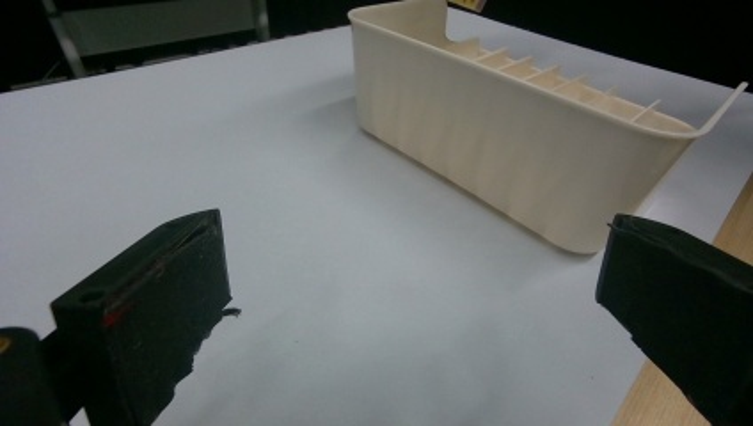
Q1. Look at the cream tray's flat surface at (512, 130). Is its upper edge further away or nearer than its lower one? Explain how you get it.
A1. Normal (right, down, forward): x=-0.72, y=0.50, z=-0.47
Result: nearer

